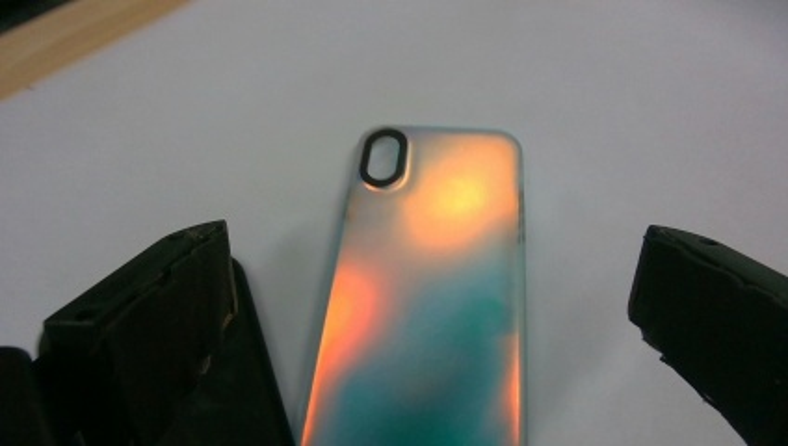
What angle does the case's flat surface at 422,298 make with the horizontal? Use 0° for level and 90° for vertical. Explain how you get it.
Normal (right, down, forward): [-0.04, -0.43, -0.90]
Up: [-0.04, -0.45, -0.89]
Result: 2 deg
